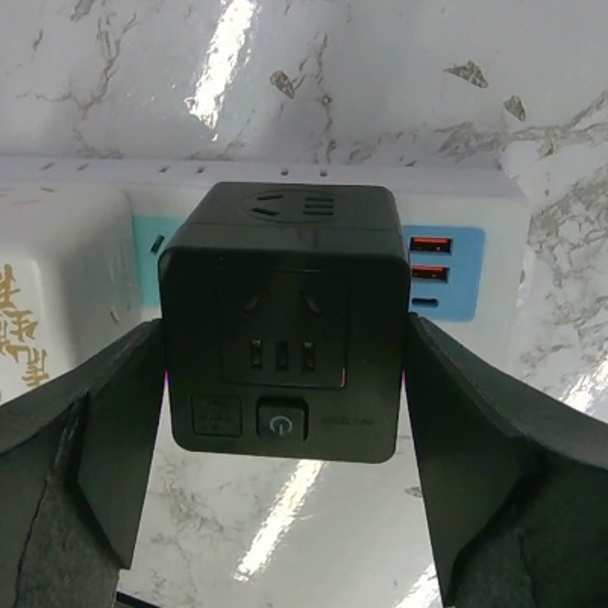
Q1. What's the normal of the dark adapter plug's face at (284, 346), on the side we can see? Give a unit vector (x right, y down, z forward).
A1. (-0.06, 0.43, -0.90)

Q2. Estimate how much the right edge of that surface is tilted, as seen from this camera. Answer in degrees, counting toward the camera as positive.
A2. 6

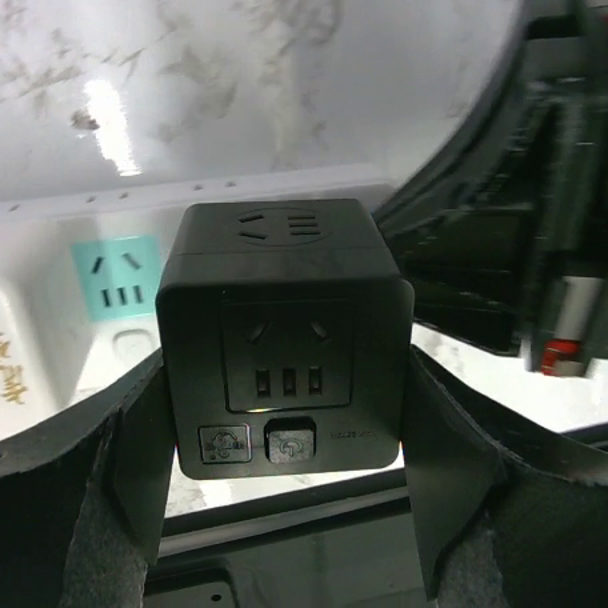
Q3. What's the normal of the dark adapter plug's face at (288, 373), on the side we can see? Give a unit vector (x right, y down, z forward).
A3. (0.08, 0.45, -0.89)

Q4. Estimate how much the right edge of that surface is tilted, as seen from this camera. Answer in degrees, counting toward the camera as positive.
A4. -4

